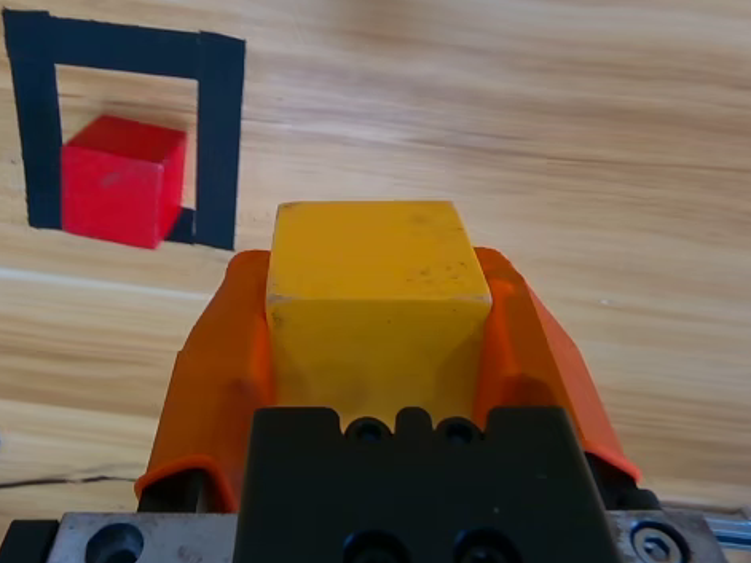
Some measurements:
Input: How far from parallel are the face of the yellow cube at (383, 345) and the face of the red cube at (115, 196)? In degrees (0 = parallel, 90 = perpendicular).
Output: 4°
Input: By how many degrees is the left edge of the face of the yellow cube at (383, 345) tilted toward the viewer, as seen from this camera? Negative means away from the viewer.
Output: 4
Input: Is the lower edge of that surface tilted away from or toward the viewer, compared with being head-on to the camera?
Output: away from the viewer
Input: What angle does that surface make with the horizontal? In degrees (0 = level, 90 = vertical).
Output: 3°
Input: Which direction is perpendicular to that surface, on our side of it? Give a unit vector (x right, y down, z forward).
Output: [0.05, 0.57, -0.82]
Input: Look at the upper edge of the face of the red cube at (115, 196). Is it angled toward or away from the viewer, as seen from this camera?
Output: toward the viewer
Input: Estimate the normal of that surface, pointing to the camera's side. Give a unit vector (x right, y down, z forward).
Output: [0.01, 0.52, -0.85]
